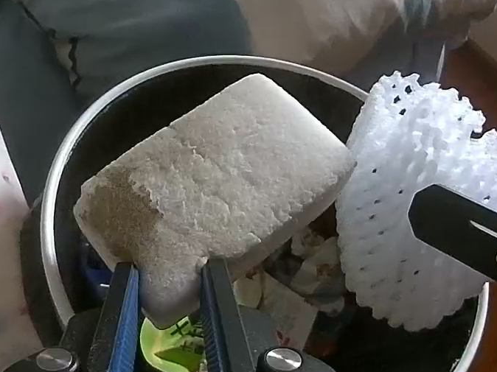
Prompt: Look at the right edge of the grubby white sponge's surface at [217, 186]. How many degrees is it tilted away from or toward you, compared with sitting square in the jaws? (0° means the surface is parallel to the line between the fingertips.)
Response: toward by 3°

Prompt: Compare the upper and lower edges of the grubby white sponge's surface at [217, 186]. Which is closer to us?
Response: lower

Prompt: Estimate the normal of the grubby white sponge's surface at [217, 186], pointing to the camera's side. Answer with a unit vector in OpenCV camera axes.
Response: x=0.12, y=-0.45, z=-0.89

